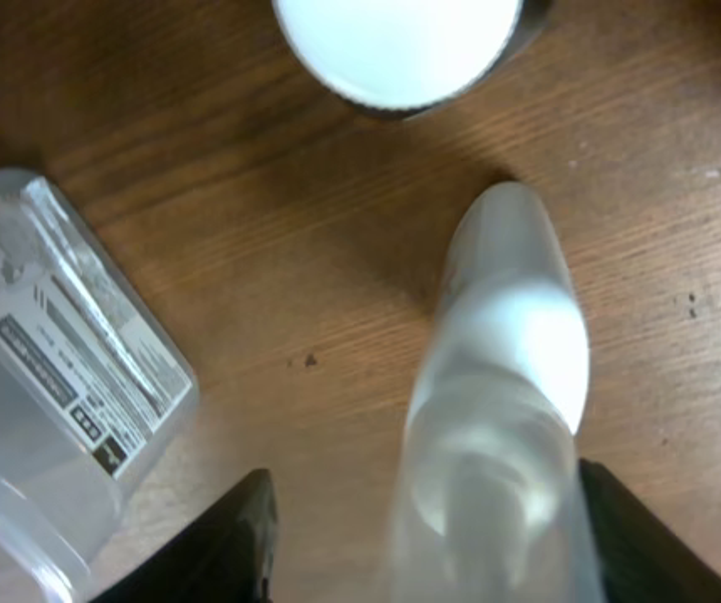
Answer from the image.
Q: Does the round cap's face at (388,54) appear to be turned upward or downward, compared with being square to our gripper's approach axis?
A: Down
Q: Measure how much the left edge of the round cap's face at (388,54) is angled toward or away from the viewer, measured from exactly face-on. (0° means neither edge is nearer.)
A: Away by 5 degrees
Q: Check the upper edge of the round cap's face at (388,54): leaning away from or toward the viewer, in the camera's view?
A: Toward
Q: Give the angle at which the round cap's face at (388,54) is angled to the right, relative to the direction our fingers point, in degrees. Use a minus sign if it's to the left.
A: -3
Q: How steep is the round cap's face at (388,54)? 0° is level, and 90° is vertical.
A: 10 degrees
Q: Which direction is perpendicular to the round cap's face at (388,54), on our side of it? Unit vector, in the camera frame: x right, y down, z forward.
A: [-0.12, 0.55, -0.83]
